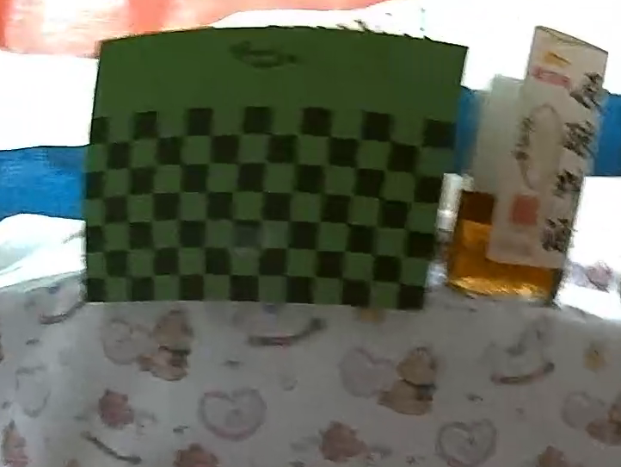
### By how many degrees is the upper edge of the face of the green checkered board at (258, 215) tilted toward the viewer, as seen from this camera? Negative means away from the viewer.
8

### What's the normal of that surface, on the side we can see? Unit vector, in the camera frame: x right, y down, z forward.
x=-0.07, y=0.17, z=-0.98

